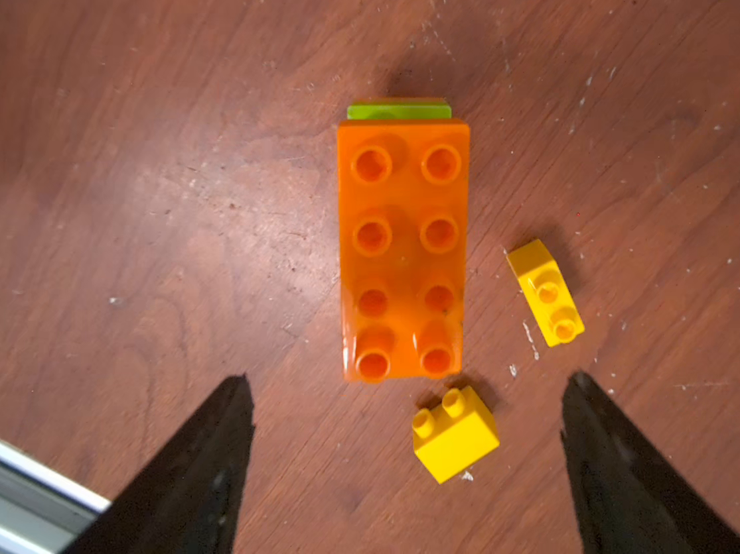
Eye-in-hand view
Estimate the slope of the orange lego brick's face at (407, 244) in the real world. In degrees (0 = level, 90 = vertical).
4 deg

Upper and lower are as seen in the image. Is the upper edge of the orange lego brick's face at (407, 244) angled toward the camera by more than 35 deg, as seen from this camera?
no

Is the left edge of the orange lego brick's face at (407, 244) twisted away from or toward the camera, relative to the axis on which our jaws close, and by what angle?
1 deg toward

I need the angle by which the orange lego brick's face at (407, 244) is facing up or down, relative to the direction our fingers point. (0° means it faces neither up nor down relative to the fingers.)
18 deg up

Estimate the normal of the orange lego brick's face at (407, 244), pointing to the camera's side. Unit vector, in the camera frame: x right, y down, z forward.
x=-0.07, y=0.39, z=-0.92

